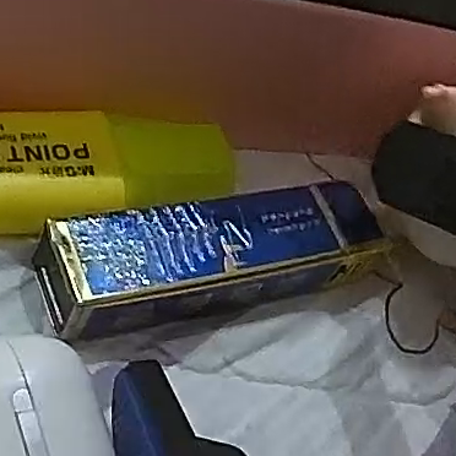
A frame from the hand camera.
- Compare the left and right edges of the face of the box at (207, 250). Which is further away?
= the right edge
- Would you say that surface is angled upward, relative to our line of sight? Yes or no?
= yes
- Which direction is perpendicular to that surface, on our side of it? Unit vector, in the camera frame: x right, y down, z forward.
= (0.41, -0.51, -0.75)
